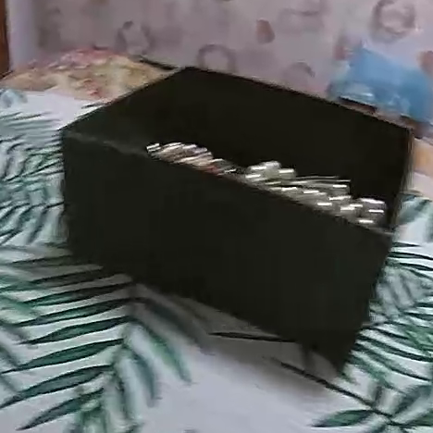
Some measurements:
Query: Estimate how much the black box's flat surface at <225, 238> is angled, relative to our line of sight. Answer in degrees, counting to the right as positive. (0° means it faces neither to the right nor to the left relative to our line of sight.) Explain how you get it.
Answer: Normal (right, down, forward): [-0.38, 0.44, -0.82]
Result: -25
